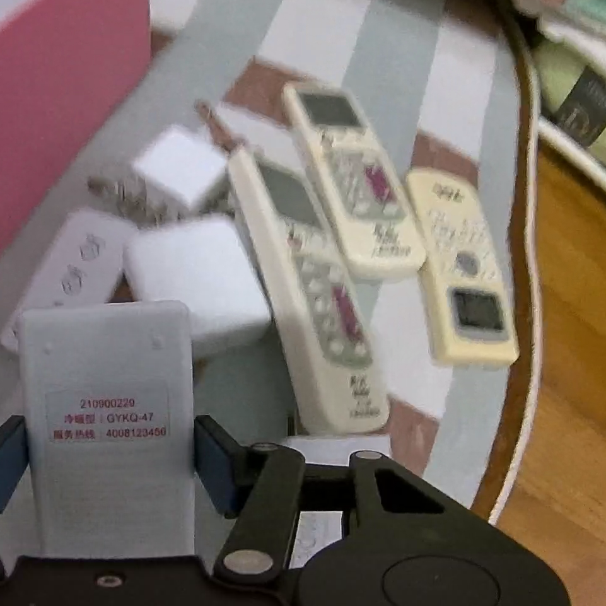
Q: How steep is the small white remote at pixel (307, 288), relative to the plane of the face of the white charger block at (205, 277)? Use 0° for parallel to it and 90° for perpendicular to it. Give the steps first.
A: Ends: upper (247, 144); lower (353, 437)
Axis, lower to upper (right, down, forward): (-0.31, -0.88, 0.35)
Other normal: (0.26, -0.40, -0.88)
Result: 2 degrees.
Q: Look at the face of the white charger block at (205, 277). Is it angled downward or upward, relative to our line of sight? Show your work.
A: Normal (right, down, forward): (0.26, -0.40, -0.88)
Result: Upward.
